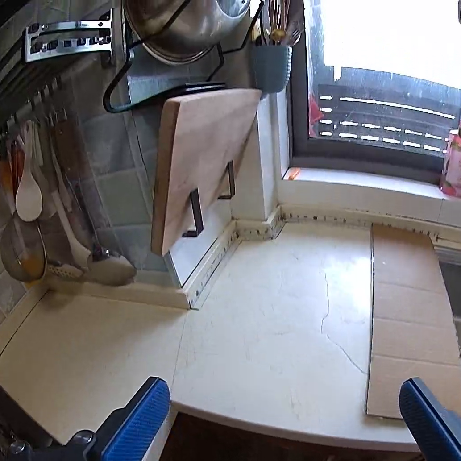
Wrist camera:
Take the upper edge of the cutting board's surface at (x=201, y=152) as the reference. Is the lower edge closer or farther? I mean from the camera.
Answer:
Farther
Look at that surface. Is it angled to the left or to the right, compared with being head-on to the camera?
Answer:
To the right
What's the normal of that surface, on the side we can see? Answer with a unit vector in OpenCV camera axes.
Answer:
(0.91, 0.36, -0.20)
